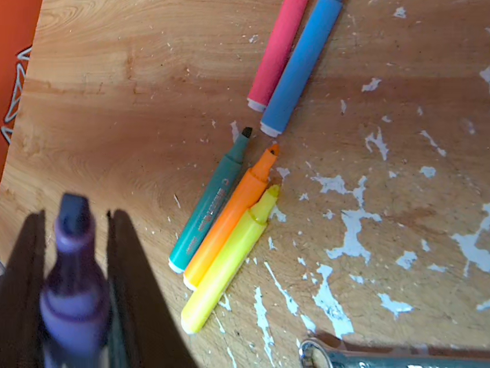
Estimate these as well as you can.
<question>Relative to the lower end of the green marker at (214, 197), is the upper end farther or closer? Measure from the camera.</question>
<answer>Closer</answer>
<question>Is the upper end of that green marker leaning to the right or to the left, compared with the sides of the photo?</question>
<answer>To the right</answer>
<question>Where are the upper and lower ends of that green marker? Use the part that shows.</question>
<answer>(251, 128) and (174, 271)</answer>
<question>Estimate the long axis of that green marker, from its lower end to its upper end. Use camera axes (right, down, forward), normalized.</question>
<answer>x=0.51, y=-0.81, z=-0.29</answer>
